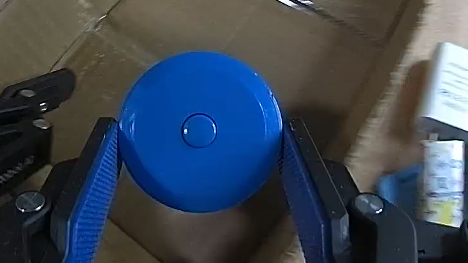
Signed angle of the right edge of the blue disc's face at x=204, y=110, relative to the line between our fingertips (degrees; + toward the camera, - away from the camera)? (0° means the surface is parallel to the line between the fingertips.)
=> 4
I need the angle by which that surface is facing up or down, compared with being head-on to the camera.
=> 0 degrees.
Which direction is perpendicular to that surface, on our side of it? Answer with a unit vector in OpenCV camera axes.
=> x=0.03, y=0.05, z=-1.00
